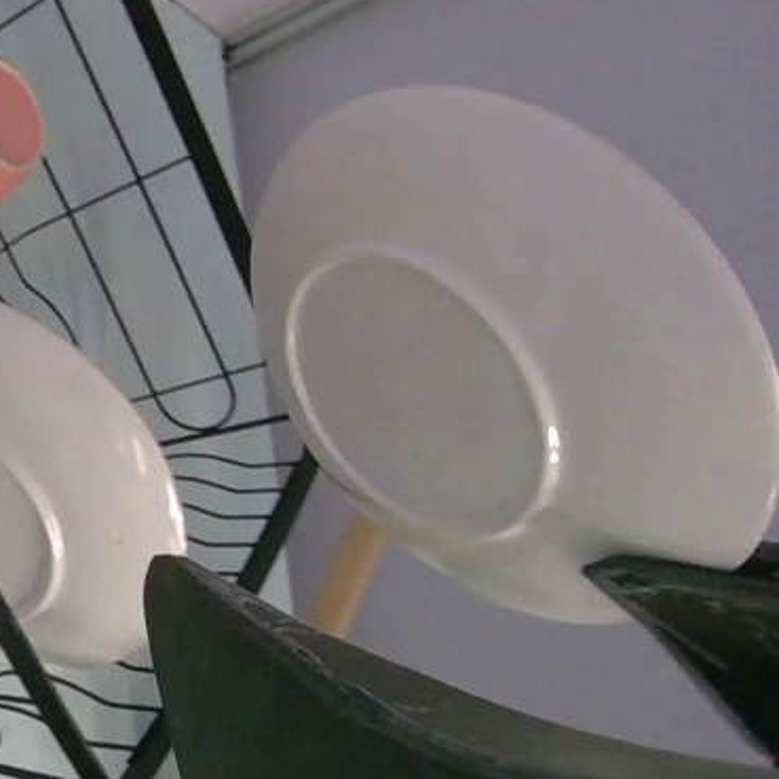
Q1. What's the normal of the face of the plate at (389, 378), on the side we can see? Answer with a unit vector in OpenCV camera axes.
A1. x=-0.52, y=0.33, z=-0.79

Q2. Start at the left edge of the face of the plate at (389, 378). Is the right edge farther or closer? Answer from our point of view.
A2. closer

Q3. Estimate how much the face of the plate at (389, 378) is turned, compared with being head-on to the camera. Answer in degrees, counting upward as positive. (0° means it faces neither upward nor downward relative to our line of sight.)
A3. -22

